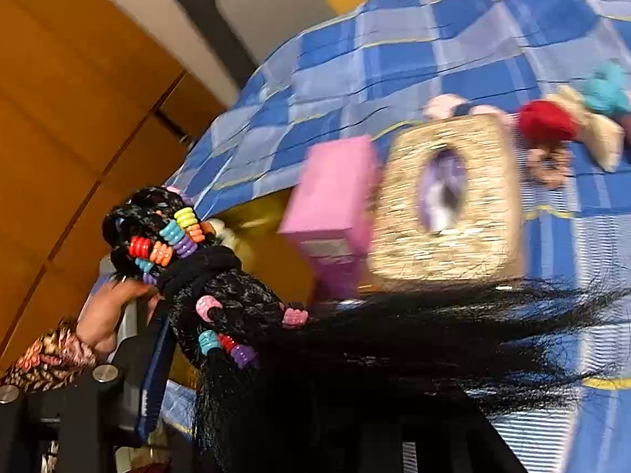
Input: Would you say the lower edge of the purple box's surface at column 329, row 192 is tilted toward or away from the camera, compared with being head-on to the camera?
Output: toward the camera
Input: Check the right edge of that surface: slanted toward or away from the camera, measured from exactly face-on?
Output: toward the camera
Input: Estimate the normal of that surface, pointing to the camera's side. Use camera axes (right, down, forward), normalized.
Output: [-0.42, -0.56, -0.71]
